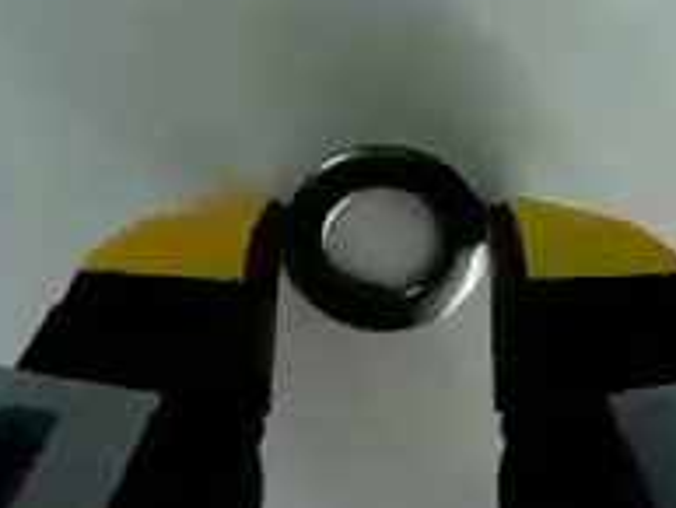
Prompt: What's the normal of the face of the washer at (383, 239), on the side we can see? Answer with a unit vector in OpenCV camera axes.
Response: (0.15, 0.15, -0.98)

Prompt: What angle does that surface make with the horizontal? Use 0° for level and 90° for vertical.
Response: 15°

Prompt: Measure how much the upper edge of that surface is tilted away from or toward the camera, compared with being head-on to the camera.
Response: 8° toward the camera

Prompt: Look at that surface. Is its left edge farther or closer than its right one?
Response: closer

